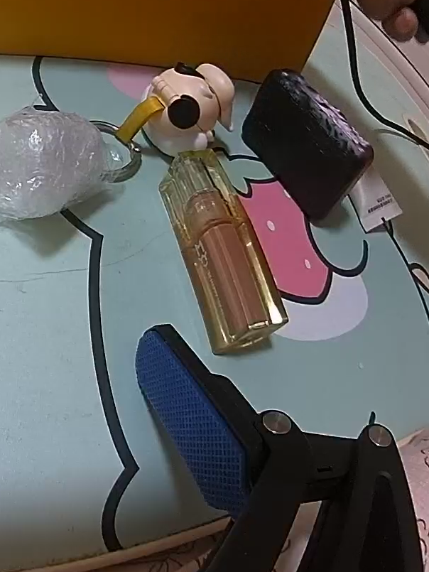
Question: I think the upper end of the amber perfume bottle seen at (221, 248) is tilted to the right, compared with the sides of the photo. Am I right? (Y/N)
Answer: N

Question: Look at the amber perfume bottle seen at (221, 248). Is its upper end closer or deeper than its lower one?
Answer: Deeper.

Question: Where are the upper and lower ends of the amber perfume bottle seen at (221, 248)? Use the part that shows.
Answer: (180, 154) and (253, 345)

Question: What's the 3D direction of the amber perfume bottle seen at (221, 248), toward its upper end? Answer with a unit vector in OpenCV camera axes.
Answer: x=-0.34, y=-0.89, z=0.31

